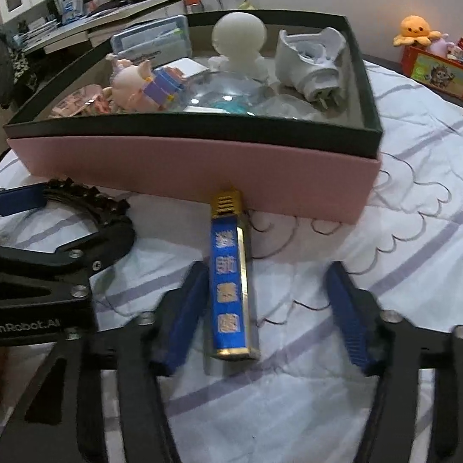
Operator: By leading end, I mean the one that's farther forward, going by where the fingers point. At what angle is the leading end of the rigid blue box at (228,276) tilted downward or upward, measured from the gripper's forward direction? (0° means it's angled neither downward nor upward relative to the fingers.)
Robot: Upward by 37°
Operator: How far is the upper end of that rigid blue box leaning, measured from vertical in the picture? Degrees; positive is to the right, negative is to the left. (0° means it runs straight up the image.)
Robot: -2
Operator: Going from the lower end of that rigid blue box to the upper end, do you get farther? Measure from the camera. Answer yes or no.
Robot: Yes
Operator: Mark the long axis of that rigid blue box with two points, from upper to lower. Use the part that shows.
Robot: (227,190) and (233,360)
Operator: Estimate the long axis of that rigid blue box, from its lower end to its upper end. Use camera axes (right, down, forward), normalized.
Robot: (-0.02, -0.85, 0.53)
